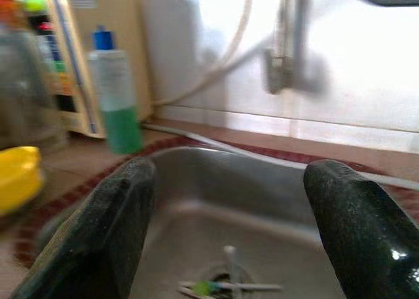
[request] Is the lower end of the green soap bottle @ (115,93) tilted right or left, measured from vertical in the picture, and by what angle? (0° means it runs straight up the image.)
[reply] 11° right
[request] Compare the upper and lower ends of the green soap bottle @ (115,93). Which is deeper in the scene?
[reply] lower
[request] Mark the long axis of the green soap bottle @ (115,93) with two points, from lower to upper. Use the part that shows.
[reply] (127,153) and (102,26)
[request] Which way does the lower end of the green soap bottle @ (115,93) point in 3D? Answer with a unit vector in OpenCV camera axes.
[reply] x=0.05, y=0.92, z=0.40
